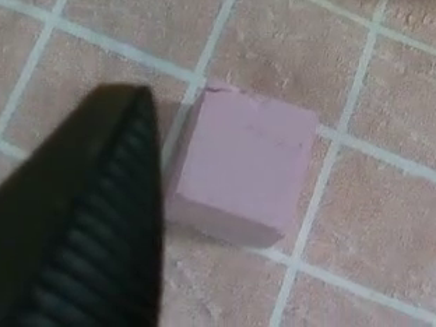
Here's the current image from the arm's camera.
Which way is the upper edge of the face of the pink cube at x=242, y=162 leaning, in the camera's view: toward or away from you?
away from me
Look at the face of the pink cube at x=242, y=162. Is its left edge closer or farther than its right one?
closer
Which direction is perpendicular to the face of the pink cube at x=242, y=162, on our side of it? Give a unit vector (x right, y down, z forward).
x=0.16, y=-0.22, z=-0.96
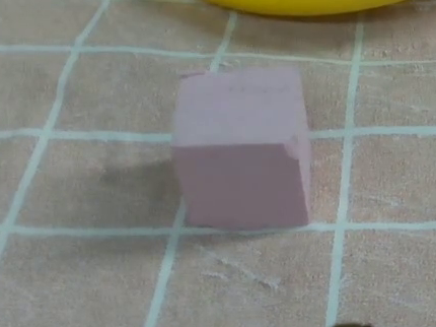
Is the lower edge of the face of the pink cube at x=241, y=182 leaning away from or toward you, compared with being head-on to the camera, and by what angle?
46° away from me
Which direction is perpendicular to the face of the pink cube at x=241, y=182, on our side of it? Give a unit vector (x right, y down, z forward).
x=-0.12, y=0.71, z=-0.70
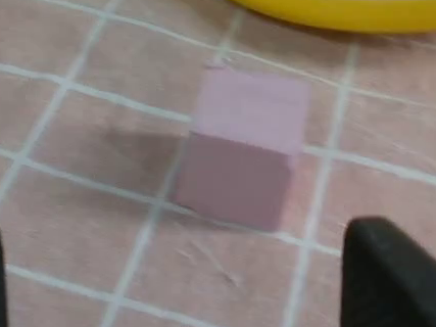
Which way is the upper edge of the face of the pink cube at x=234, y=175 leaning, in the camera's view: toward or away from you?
toward me
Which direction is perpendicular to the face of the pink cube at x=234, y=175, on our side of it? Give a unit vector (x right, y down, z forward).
x=-0.20, y=0.68, z=-0.71
